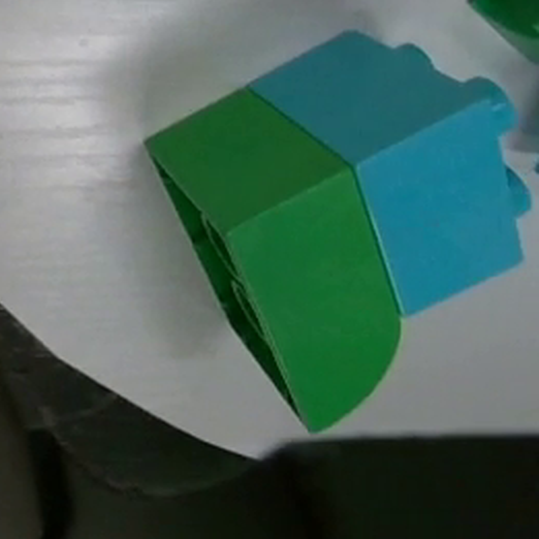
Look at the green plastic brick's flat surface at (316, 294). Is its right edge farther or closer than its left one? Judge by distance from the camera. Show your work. Normal (right, down, forward): (0.42, 0.53, -0.74)
Result: farther
